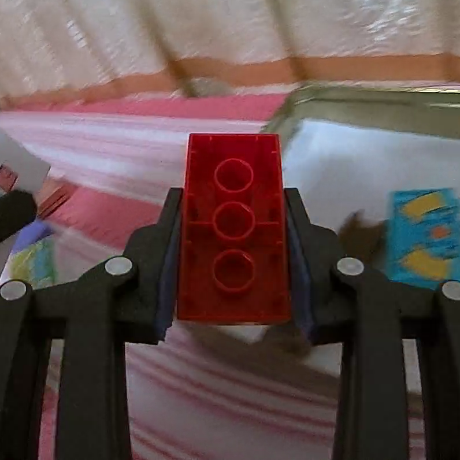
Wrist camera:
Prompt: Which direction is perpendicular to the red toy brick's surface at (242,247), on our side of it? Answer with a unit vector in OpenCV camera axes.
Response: x=-0.03, y=-0.27, z=-0.96

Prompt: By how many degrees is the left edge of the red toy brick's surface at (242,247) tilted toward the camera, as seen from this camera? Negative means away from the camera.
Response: 0

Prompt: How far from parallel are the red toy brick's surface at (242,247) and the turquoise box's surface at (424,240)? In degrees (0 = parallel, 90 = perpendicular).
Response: 27 deg

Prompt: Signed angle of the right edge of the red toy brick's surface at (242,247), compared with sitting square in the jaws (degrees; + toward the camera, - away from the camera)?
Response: 2

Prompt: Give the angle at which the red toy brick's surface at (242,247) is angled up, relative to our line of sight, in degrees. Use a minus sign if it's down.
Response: 13

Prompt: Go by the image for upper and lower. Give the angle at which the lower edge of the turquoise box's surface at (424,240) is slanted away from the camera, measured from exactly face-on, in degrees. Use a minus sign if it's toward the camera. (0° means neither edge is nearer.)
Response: -36

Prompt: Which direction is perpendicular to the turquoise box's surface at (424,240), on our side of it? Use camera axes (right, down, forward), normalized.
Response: x=-0.26, y=-0.62, z=-0.74

